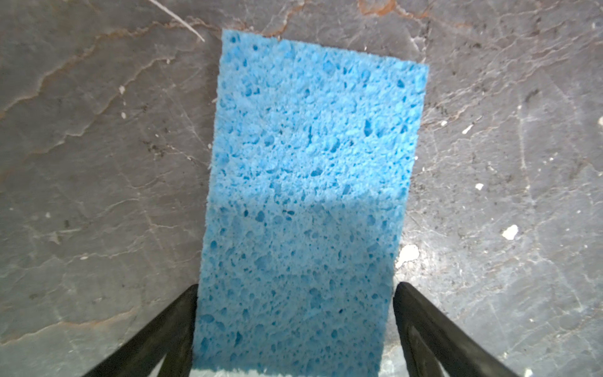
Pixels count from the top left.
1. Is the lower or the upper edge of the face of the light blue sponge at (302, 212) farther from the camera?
the lower edge
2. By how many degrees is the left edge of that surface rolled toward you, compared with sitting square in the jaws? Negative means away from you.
3
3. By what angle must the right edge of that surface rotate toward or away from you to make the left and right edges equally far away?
turn it 4 degrees toward me
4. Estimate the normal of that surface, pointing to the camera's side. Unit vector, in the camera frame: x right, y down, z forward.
x=0.06, y=0.10, z=-0.99
